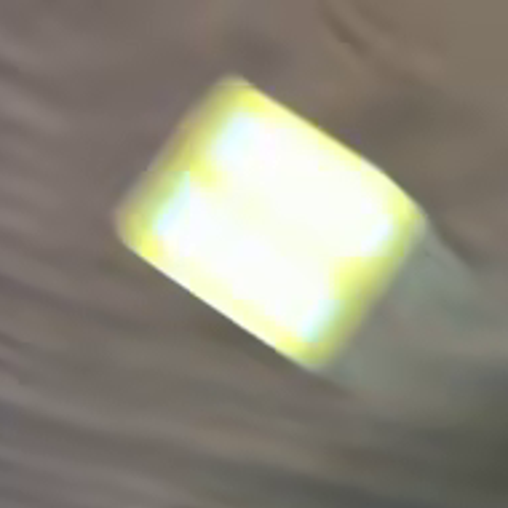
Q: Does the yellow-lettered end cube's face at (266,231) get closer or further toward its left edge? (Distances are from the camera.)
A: Further.
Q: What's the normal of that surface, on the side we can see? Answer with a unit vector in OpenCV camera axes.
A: [-0.44, -0.30, -0.85]
